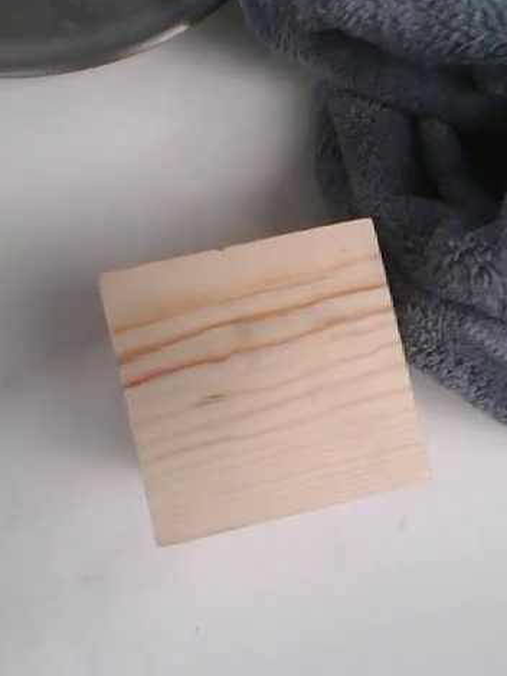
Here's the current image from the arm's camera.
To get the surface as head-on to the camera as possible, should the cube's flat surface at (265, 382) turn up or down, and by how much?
turn it up by 6°
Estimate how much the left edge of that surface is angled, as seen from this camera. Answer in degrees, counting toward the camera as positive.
6
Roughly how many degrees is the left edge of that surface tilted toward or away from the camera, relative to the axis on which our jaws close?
toward the camera by 3°
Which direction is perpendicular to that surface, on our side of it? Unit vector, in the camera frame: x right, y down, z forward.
(0.08, 0.03, -1.00)
